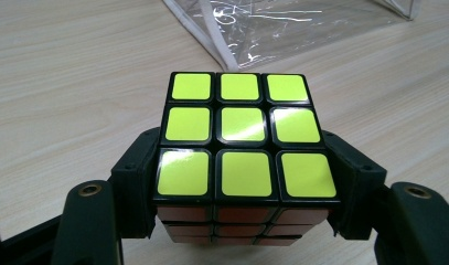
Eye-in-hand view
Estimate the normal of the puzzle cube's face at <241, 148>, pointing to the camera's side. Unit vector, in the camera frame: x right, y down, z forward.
[0.04, -0.59, -0.80]

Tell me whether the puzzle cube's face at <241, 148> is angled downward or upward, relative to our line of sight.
upward

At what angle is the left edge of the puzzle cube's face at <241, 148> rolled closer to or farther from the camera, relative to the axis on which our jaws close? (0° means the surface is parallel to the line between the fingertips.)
1 degree closer to the camera

